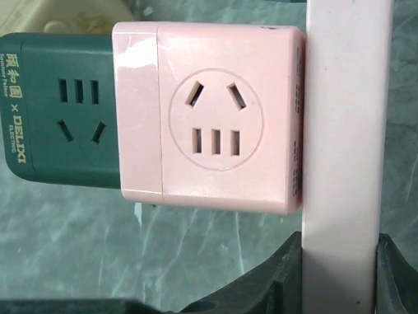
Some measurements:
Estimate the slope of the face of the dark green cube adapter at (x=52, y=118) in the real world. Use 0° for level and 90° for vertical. 11°
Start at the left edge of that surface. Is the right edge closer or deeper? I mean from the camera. Closer
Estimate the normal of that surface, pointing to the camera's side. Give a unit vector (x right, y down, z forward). [-0.48, 0.03, -0.87]
